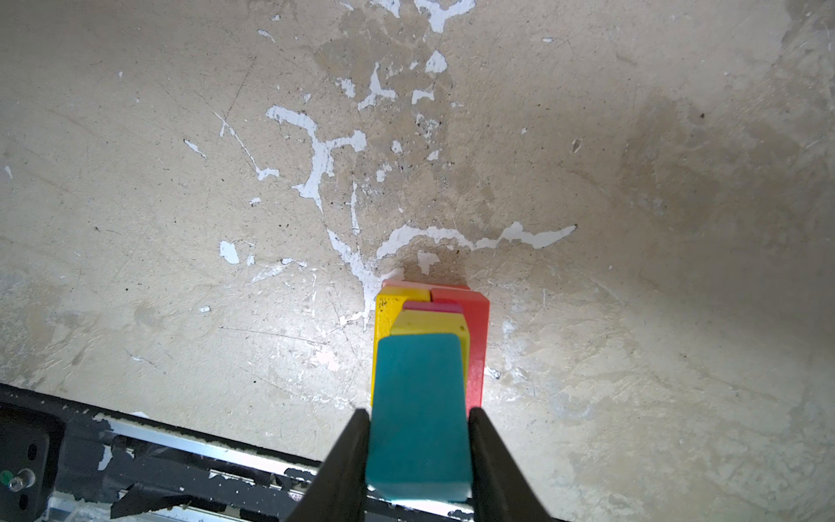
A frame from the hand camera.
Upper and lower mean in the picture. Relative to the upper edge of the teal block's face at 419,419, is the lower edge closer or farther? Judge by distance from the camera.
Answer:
closer
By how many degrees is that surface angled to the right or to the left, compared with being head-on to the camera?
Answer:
0 degrees
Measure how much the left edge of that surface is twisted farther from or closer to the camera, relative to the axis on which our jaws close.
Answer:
farther by 1 degree
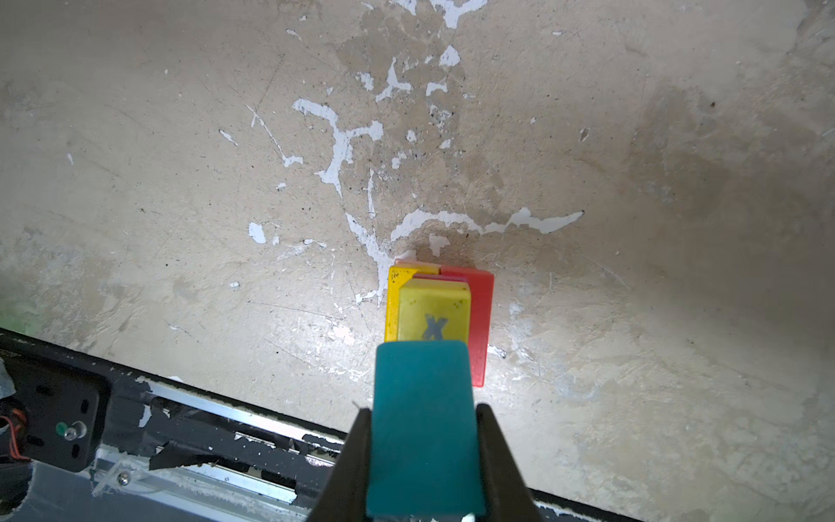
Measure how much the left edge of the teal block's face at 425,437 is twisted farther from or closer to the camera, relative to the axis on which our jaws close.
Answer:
closer by 1 degree
